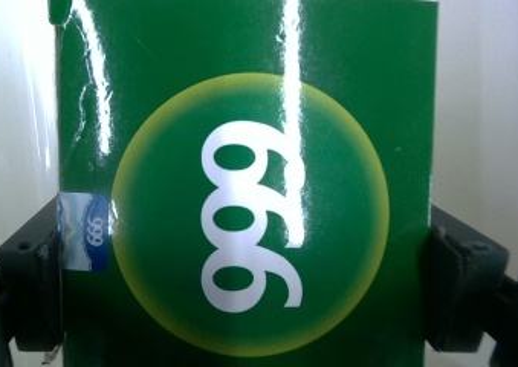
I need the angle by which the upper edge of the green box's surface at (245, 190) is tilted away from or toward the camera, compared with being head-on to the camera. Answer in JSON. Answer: {"direction": "toward", "degrees": 5}
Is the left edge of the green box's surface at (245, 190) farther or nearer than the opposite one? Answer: nearer
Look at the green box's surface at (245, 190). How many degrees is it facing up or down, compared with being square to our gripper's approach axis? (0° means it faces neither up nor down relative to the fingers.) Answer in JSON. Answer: {"direction": "up", "degrees": 14}
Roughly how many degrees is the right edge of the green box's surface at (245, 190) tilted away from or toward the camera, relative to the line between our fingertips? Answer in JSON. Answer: {"direction": "away", "degrees": 1}
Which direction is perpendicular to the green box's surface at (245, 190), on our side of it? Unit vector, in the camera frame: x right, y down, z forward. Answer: x=0.19, y=0.07, z=-0.98
